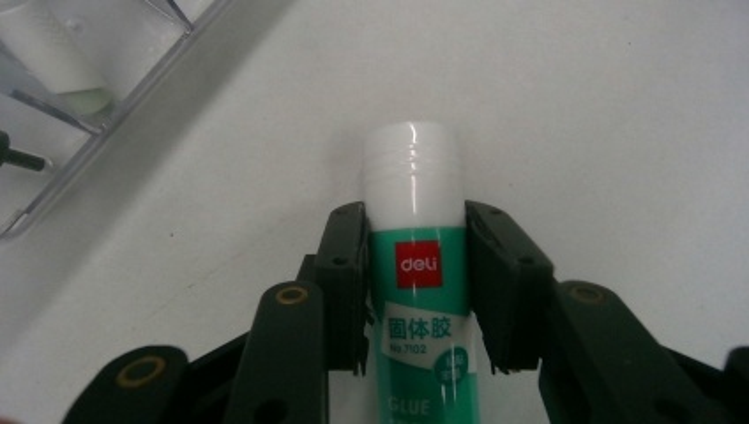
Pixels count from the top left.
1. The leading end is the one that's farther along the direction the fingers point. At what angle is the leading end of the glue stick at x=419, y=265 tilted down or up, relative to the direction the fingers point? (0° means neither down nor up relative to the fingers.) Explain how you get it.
Ends: upper x=408, y=123; lower x=431, y=423
Axis, lower to upper (right, down, forward): [-0.06, -0.99, 0.13]
Fingers: [0.00, -0.30, 0.95]
Result: 65° up
